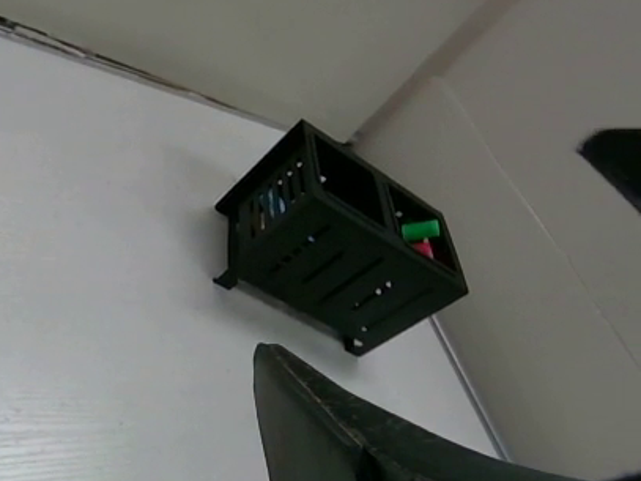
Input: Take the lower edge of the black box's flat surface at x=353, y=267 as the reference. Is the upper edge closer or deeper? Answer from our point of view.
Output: closer
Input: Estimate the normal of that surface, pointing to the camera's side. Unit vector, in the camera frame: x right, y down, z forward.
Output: (0.06, 0.71, -0.70)
